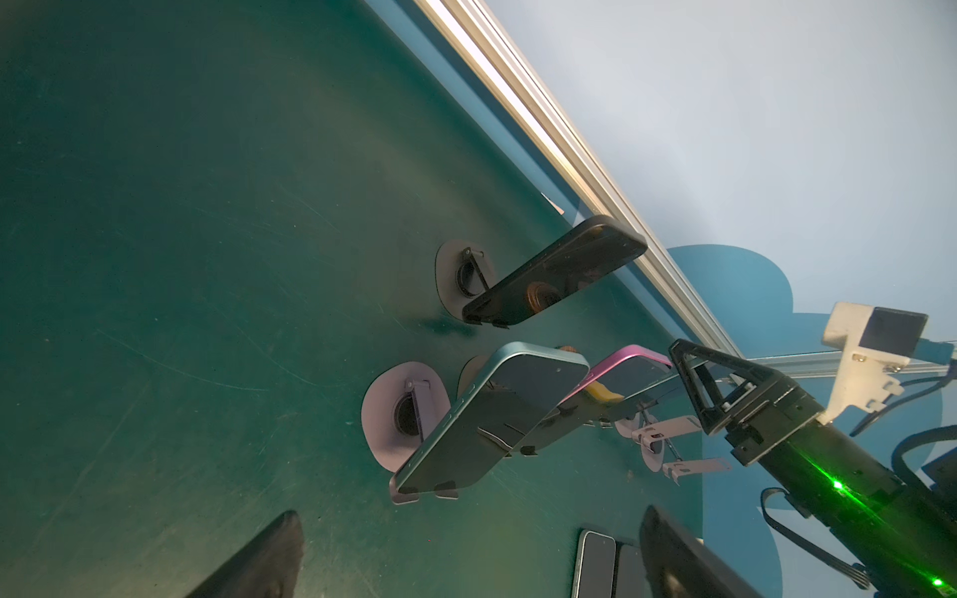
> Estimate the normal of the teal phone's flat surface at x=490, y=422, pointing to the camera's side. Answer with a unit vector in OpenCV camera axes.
x=0.31, y=0.64, z=-0.70
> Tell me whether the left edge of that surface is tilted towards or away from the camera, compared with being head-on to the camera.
Towards.
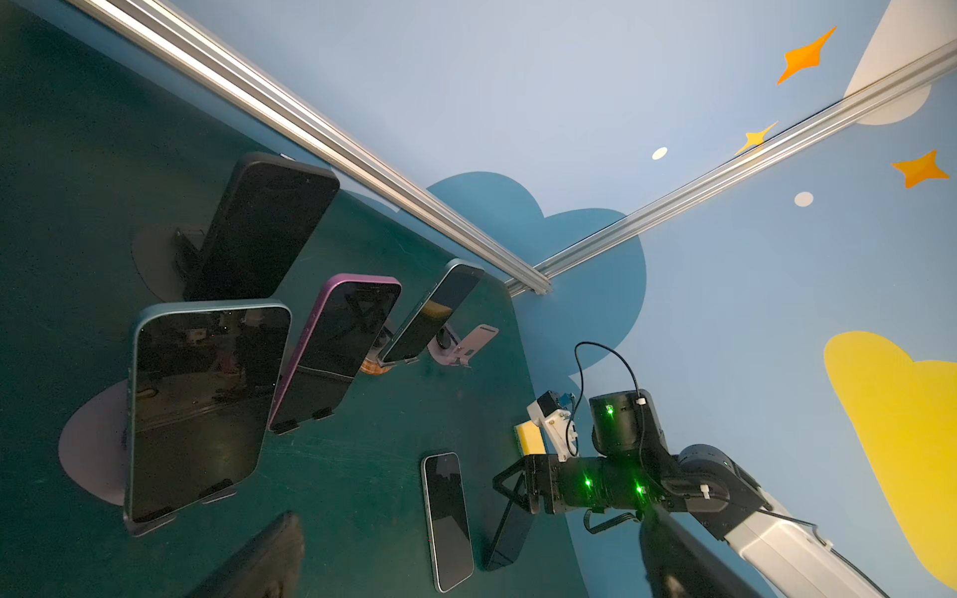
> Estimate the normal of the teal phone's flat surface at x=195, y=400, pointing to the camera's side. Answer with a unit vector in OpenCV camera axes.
x=0.73, y=0.52, z=-0.44
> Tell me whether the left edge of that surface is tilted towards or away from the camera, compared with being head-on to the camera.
Towards.
